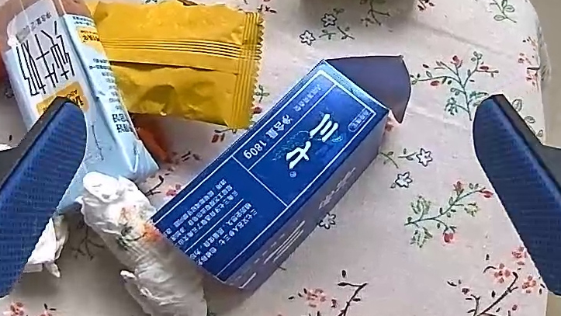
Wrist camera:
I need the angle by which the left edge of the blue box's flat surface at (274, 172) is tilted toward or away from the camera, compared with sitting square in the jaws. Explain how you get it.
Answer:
Normal (right, down, forward): (0.04, -0.27, -0.96)
Line between the fingertips: (1.00, 0.00, 0.00)
Result: 2 deg toward
